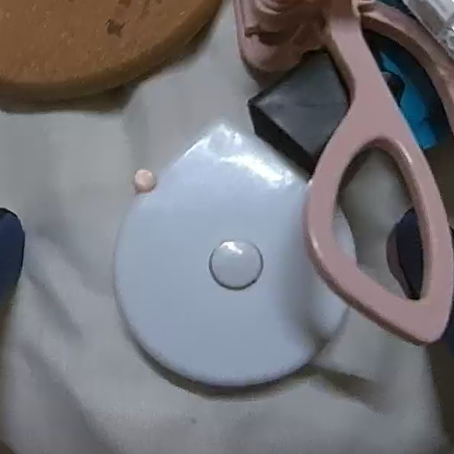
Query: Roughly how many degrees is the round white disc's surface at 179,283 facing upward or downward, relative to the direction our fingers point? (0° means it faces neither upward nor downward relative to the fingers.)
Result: up by 44 degrees
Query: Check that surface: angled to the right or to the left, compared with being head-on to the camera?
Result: left
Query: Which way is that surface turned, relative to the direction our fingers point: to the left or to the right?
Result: left
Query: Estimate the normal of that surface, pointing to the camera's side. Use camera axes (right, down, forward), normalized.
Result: x=-0.11, y=-0.17, z=-0.98
